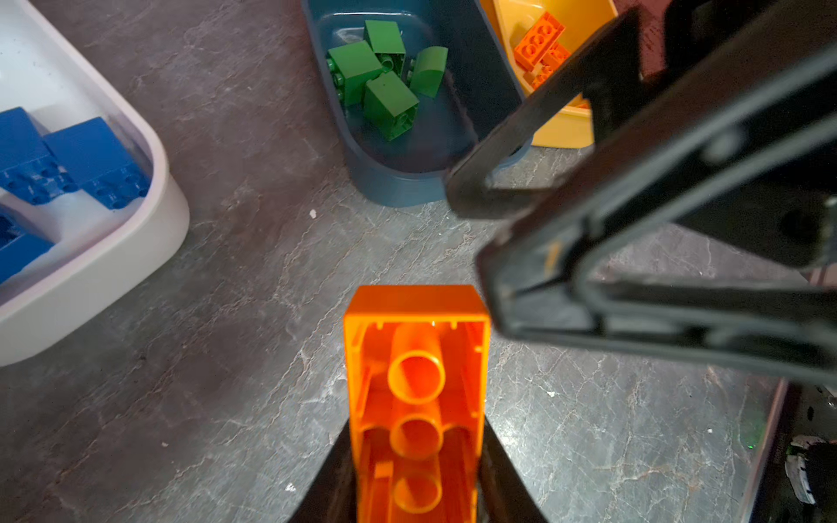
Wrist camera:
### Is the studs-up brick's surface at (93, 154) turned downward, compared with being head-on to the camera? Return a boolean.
False

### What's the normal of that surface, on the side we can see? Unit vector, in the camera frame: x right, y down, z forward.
(0.30, -0.29, -0.91)

